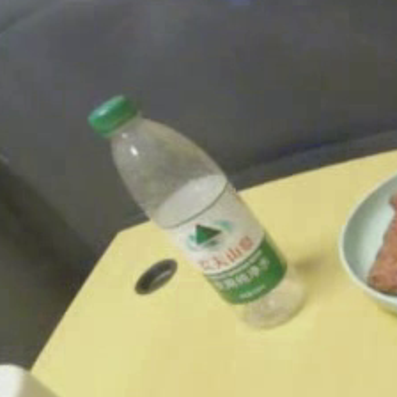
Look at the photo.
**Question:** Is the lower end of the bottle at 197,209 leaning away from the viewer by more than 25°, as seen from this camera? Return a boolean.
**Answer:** False

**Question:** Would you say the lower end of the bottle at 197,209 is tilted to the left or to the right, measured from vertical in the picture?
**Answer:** Right

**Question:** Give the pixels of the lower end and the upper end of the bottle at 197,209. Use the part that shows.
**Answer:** 284,320 and 104,102

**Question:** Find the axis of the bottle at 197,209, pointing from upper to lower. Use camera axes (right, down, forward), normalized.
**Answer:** [0.56, 0.81, 0.20]

